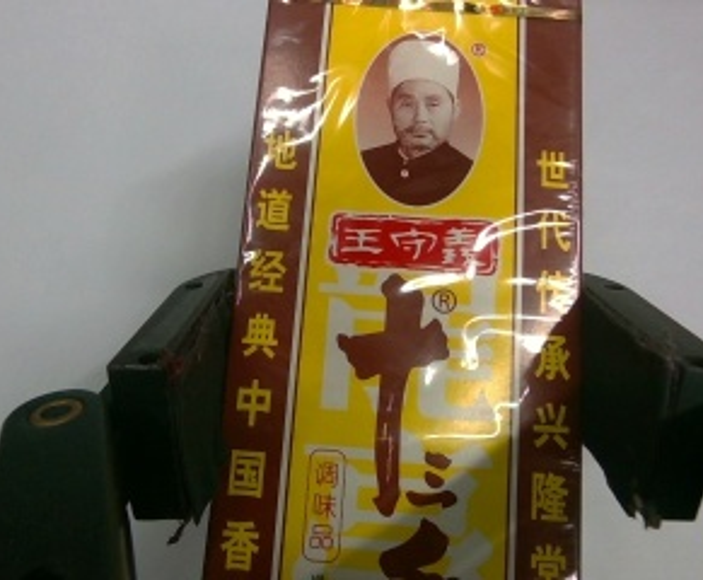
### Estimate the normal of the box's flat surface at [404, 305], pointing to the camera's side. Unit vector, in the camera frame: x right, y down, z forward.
x=0.03, y=-0.18, z=-0.98

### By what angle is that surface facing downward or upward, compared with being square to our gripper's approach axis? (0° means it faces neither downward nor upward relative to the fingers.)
up by 28°

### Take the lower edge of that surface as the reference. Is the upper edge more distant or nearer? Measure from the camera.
more distant

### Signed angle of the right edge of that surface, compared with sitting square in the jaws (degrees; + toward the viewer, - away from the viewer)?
-2

